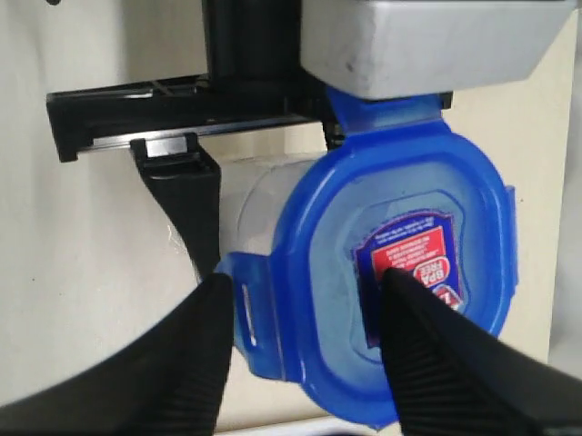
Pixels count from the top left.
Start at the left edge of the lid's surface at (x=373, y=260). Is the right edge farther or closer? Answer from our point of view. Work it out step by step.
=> Normal (right, down, forward): x=0.45, y=0.17, z=-0.88
Result: Farther.
